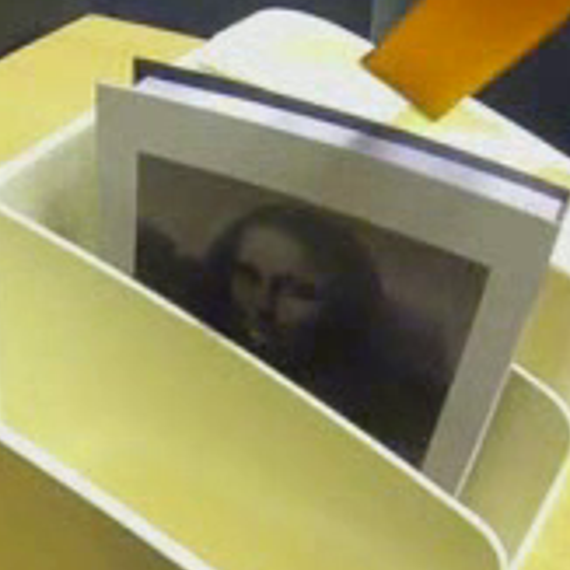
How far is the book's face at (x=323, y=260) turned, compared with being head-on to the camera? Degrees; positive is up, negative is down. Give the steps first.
Normal (right, down, forward): x=-0.42, y=0.43, z=-0.80
Result: -26
